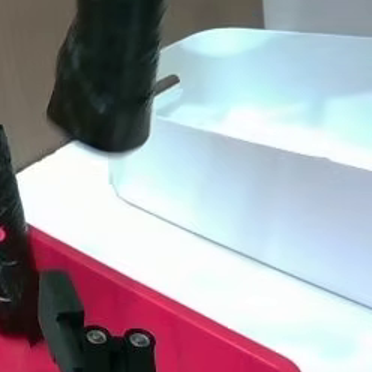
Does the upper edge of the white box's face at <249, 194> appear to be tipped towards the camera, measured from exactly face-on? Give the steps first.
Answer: Normal (right, down, forward): x=-0.63, y=0.53, z=-0.57
Result: yep
